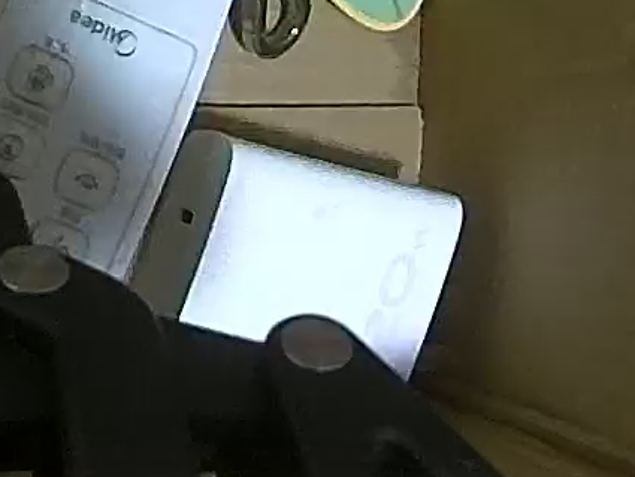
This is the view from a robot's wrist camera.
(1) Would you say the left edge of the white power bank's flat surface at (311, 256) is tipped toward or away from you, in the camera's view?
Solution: toward me
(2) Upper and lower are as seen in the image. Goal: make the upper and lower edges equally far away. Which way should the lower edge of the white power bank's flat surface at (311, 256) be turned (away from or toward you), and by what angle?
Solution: turn it toward me by 11 degrees
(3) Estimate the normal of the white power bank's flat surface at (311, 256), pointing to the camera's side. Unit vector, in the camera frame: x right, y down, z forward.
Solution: [0.50, 0.15, -0.85]
